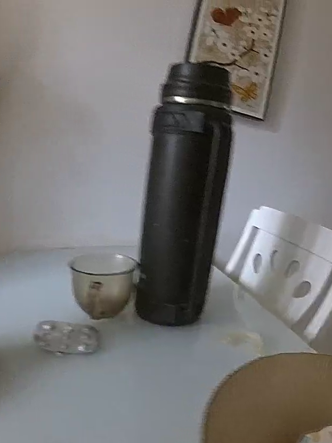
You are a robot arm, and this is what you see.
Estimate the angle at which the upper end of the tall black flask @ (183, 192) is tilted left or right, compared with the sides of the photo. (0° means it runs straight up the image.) 7 degrees right
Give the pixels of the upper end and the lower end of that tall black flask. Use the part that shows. (200, 63) and (170, 325)
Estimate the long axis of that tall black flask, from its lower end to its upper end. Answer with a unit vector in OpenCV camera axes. x=0.08, y=-0.98, z=-0.16
